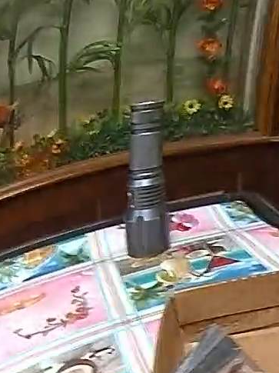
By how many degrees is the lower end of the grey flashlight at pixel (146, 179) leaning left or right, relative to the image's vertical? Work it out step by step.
Ends: lower (148, 257); upper (149, 101)
Result: 0 degrees
